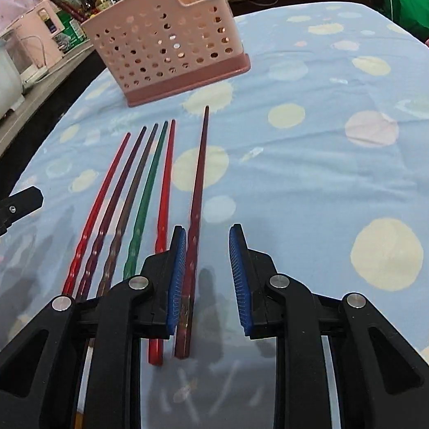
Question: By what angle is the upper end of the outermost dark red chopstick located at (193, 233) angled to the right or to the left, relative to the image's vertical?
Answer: To the right by 6 deg.

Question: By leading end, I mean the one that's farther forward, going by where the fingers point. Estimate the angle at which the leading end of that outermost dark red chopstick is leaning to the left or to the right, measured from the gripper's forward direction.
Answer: To the right by 4 deg.

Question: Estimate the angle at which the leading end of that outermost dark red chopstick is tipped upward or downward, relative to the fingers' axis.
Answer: Upward by 33 deg.

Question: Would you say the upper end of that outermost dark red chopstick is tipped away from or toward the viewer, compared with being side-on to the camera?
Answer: Away from the viewer.

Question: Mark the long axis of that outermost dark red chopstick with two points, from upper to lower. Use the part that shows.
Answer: (207, 105) and (181, 359)

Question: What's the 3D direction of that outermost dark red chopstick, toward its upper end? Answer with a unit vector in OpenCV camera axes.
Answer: x=0.04, y=-0.84, z=0.54

